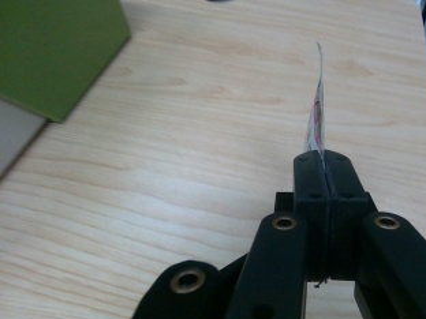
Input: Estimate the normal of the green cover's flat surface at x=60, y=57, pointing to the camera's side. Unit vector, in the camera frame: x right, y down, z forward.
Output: [0.96, 0.15, -0.24]
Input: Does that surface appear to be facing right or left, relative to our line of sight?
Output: Right
